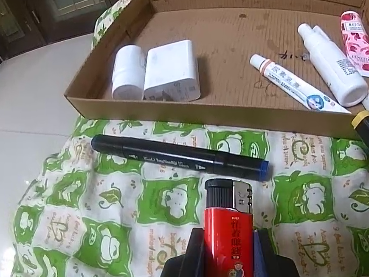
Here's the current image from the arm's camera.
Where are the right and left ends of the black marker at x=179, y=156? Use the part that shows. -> x=268, y=171 and x=91, y=140
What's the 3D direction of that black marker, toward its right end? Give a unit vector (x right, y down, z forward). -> x=0.92, y=0.14, z=-0.35
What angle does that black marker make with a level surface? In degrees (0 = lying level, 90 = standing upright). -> 0 deg
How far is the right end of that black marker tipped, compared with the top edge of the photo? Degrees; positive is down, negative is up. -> 10
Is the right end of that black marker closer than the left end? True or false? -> true
